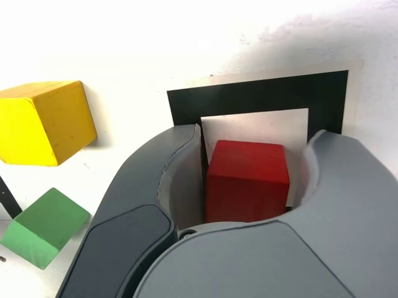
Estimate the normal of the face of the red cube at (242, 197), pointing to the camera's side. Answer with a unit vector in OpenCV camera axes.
[-0.19, 0.41, -0.89]
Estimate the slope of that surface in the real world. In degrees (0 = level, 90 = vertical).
3 degrees.
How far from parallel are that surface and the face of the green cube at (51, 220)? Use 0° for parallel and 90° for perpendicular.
88 degrees.
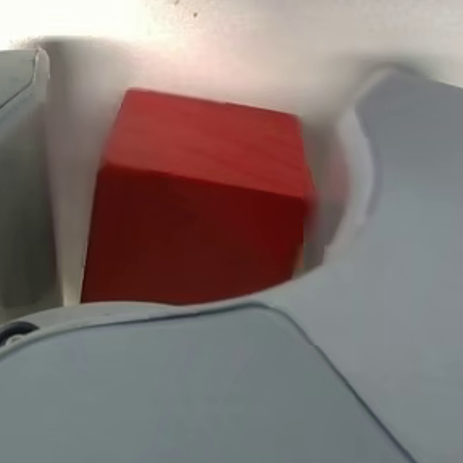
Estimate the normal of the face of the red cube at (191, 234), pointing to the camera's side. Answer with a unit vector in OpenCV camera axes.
[0.01, 0.47, -0.88]
